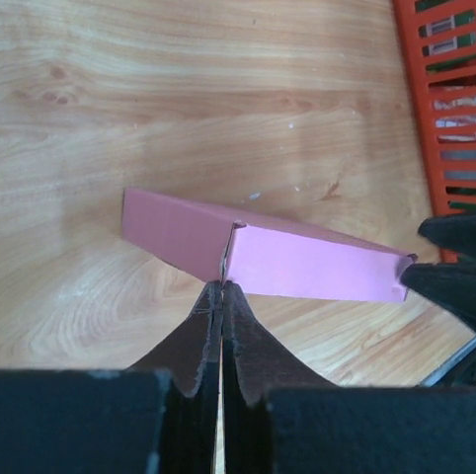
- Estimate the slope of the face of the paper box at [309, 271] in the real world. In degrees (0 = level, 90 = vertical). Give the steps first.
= Normal (right, down, forward): x=0.63, y=0.12, z=-0.77
Up: x=0.65, y=0.07, z=-0.75
Result: 3 degrees
